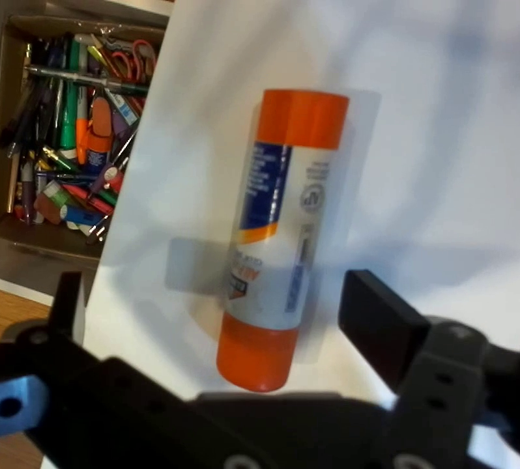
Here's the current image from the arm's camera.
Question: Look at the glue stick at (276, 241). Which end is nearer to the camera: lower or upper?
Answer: upper

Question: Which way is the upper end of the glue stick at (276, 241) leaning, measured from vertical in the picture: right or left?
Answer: right

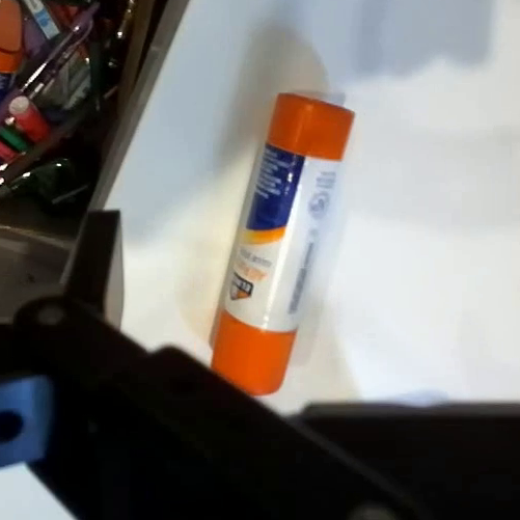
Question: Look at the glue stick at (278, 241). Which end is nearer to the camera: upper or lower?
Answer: upper

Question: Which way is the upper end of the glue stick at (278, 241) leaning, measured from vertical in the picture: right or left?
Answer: right

